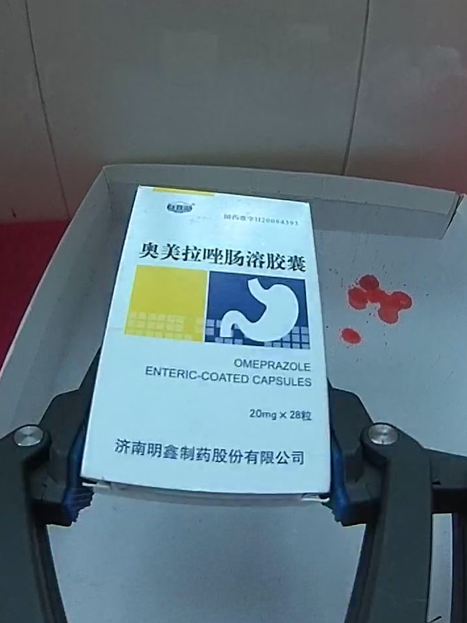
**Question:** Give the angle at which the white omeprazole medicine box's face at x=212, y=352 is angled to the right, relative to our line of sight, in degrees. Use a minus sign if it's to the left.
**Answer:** 5

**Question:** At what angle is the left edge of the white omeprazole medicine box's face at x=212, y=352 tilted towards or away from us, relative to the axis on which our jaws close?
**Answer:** towards us by 3°

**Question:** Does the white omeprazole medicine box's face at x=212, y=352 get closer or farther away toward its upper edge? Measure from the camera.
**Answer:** farther away

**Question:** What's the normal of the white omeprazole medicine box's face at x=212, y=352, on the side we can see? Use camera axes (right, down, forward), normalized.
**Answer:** [0.13, -0.46, -0.88]

